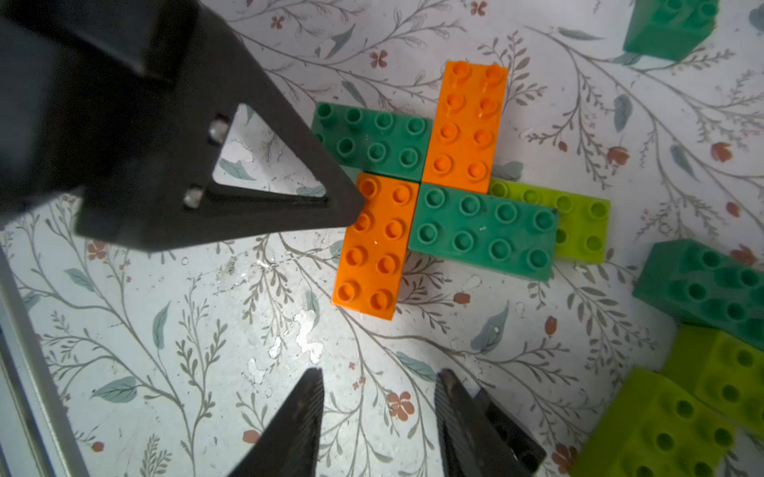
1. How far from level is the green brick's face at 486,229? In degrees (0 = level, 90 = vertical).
5 deg
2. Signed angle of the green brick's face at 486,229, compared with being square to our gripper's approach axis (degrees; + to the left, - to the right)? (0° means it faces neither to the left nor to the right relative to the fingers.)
7
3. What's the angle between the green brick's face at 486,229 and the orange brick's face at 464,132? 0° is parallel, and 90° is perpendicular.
3 deg
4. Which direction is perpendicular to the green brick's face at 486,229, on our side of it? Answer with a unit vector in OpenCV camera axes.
x=-0.10, y=-0.07, z=-0.99
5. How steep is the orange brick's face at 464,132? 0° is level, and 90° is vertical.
6 deg
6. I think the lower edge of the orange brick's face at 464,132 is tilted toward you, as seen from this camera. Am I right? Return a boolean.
True
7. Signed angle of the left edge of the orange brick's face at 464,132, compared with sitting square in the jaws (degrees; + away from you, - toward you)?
3
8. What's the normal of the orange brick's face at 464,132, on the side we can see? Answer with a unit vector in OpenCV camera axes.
x=-0.04, y=-0.08, z=-1.00
